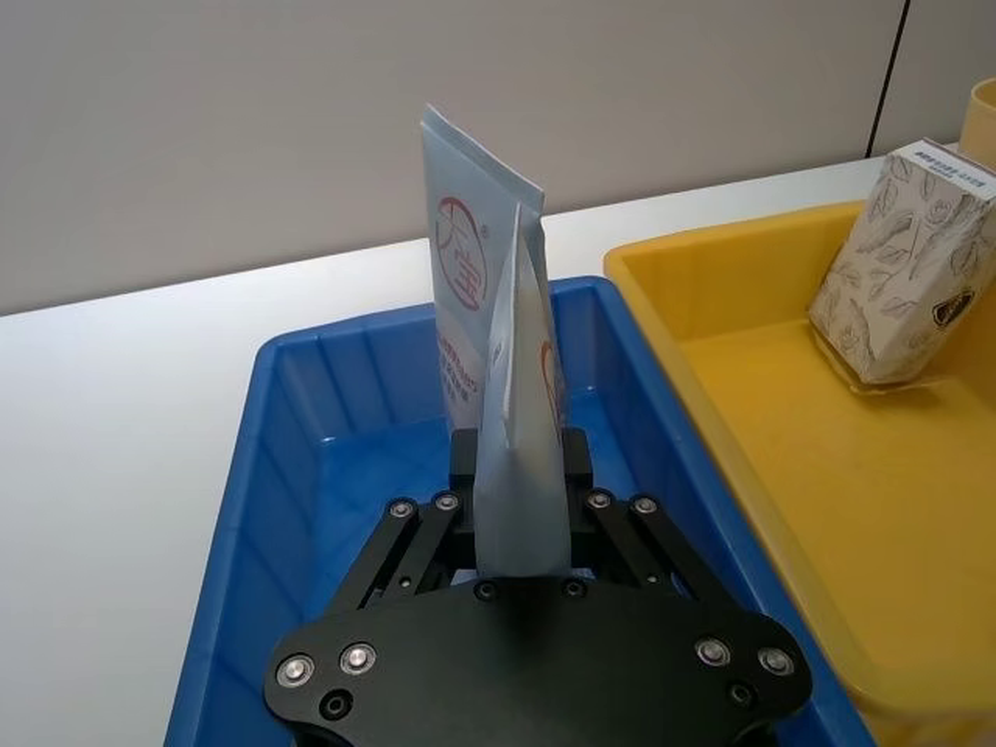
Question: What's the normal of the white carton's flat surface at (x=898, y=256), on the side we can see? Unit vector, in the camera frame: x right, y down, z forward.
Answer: (-0.98, 0.03, -0.17)

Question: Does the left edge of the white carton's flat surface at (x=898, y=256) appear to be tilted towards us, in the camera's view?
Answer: No

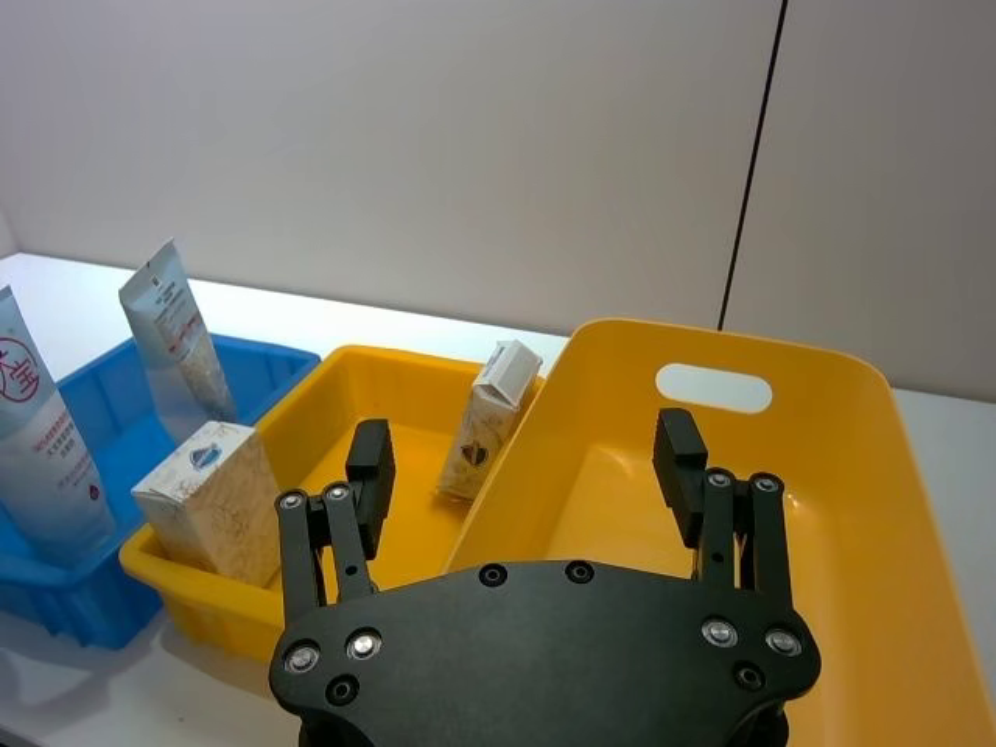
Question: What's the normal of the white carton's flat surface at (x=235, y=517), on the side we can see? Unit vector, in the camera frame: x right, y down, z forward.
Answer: (0.95, 0.20, -0.25)

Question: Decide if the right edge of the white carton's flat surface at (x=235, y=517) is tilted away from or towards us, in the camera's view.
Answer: Away

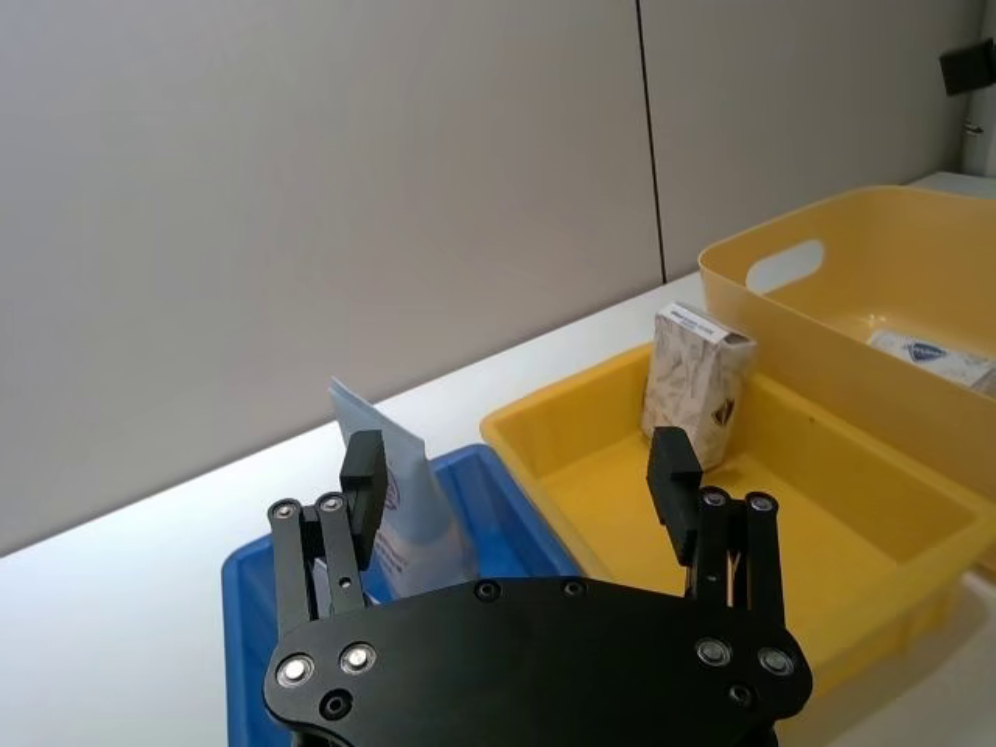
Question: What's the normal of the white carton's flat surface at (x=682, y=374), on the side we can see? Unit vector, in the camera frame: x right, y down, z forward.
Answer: (-0.92, 0.18, -0.35)

